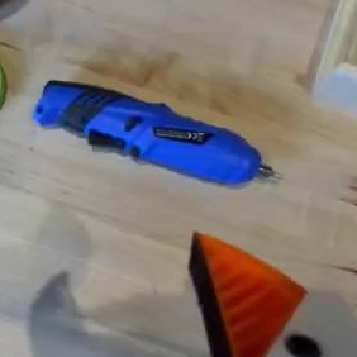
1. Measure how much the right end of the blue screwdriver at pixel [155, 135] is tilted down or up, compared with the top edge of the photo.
Down by 20°.
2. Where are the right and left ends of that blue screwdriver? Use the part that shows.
[278, 179] and [39, 94]
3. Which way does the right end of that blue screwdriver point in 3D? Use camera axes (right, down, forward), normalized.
x=0.93, y=0.36, z=0.02
